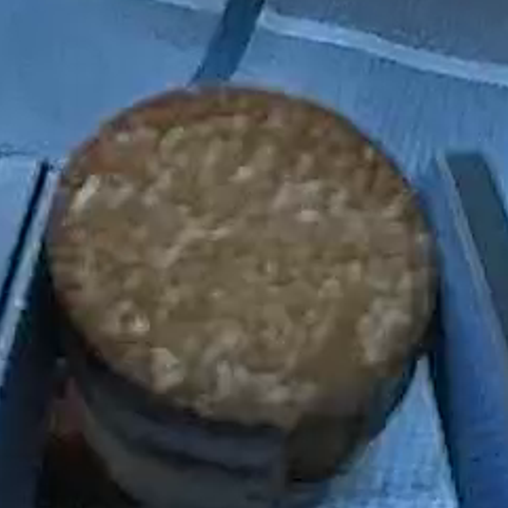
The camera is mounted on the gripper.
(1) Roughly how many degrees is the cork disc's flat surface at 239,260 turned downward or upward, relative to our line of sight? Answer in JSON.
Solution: {"direction": "up", "degrees": 28}
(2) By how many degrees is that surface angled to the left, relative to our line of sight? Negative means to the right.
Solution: -6
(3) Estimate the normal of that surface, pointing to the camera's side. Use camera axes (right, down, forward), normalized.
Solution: [0.10, -0.47, -0.88]
